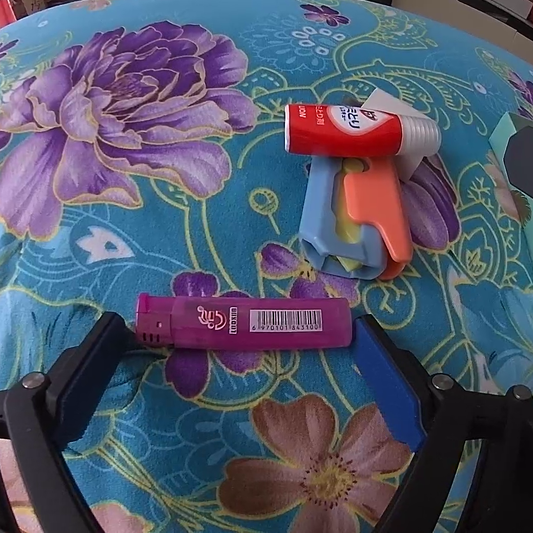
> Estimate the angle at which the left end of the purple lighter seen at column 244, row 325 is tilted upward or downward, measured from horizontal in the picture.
down by 1°
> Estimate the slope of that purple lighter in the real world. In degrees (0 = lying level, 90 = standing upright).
1°
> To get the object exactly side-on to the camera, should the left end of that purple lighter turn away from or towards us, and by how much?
turn it away from us by 3°
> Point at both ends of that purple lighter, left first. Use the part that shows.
column 135, row 322 and column 352, row 320
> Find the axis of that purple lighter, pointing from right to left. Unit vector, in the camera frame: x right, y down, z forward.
x=-0.99, y=0.00, z=-0.12
